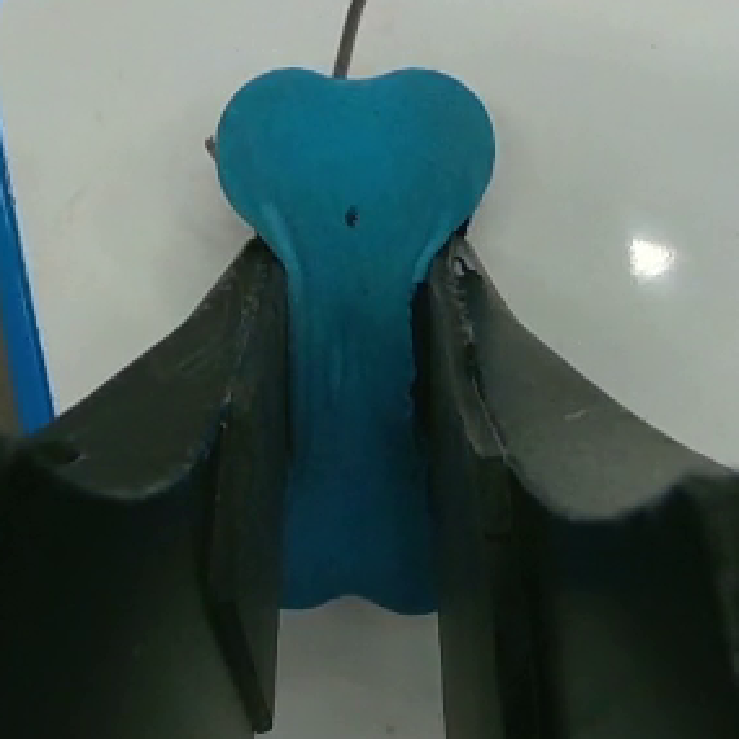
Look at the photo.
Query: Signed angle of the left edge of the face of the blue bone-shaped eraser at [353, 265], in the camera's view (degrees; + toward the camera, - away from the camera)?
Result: -4
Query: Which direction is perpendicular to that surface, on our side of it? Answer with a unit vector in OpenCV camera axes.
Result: (-0.06, 0.06, -1.00)
